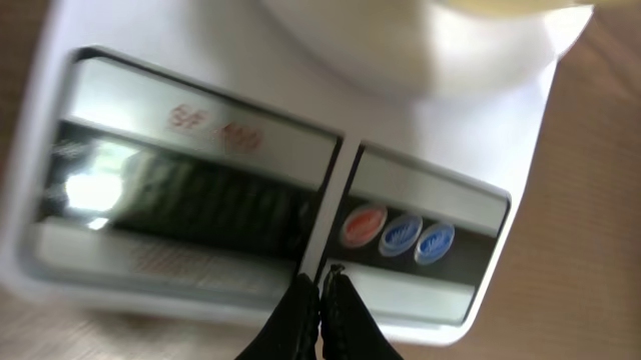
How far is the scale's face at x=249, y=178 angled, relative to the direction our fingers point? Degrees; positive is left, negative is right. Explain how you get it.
Normal (right, down, forward): x=0.32, y=0.18, z=-0.93
Fingers: x=0.01, y=-0.44, z=0.90
Result: -20
